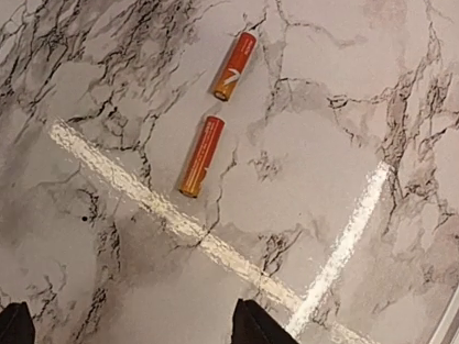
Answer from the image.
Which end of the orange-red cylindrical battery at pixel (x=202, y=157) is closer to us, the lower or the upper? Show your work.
Ends: upper (x=217, y=117); lower (x=186, y=195)
Axis, lower to upper (right, down, forward): [0.34, -0.91, 0.25]
Result: The lower end
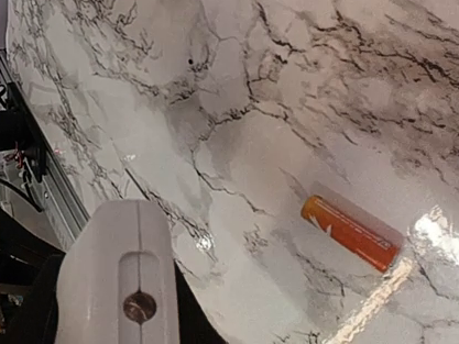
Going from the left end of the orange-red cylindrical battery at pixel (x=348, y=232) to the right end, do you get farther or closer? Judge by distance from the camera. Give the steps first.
Ends: right (x=392, y=262); left (x=305, y=202)
Axis, left to right (right, down, forward): [0.68, 0.49, -0.54]
Result: Closer
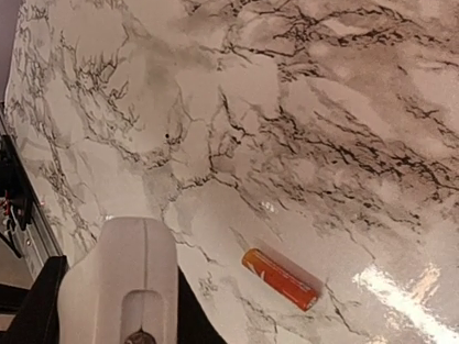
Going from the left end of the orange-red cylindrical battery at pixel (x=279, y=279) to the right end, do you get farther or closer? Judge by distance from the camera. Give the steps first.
Ends: right (x=313, y=304); left (x=245, y=253)
Axis, left to right (right, down, forward): [0.68, 0.41, -0.61]
Result: Closer
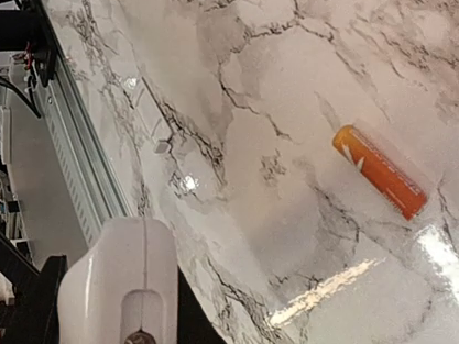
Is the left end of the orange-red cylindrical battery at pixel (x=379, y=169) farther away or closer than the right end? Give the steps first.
Ends: left (x=338, y=131); right (x=419, y=209)
Axis, right to left (right, down, forward): [-0.58, -0.68, 0.45]
Result: Farther away
